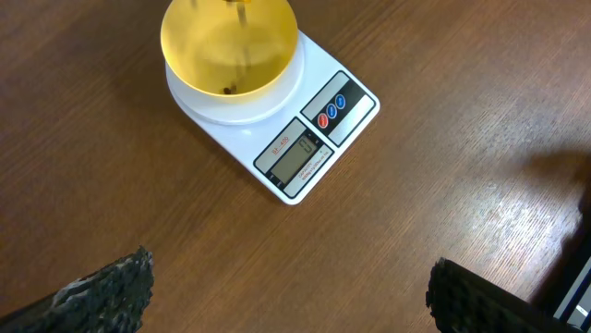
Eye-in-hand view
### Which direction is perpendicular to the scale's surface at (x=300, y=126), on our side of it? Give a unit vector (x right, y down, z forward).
[0.13, -0.13, -0.98]

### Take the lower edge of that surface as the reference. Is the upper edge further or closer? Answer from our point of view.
Further.

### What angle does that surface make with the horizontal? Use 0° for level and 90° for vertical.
7°.

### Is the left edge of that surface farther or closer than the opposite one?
Closer.

